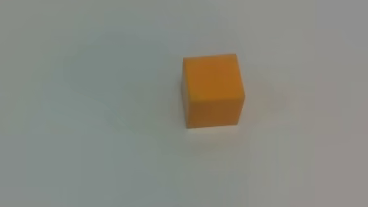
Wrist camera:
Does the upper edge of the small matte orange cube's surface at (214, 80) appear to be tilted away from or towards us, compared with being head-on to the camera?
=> Away.
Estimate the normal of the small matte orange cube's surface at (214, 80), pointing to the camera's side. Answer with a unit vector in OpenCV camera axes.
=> [0.04, -0.53, -0.85]
